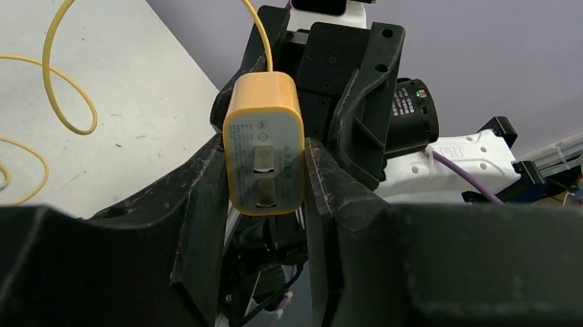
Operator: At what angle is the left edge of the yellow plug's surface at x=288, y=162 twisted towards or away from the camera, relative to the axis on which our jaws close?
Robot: towards by 1°
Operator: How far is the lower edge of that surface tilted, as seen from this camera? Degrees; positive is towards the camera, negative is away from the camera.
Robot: -24
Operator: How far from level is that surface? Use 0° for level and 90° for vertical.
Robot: 73°
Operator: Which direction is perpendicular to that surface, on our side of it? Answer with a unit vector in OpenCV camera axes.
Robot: (0.02, 0.41, -0.91)
